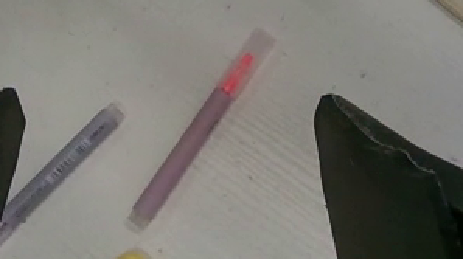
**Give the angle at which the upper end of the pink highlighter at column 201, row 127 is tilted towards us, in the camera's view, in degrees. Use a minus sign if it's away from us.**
-7

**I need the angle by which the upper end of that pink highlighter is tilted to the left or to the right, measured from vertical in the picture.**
35° right

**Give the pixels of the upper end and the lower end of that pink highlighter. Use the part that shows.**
column 267, row 33 and column 133, row 225

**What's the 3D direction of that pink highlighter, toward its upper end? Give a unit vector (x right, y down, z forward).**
(0.56, -0.81, 0.15)

